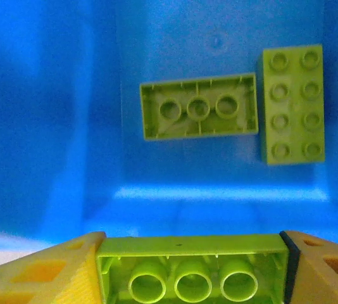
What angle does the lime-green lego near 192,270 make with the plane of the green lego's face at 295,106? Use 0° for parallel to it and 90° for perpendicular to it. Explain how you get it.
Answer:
Ends: right 291,270; left 94,269
Axis, left to right (right, down, forward): (1.00, 0.01, -0.08)
Other normal: (-0.17, 0.08, -0.98)
Result: 5 degrees
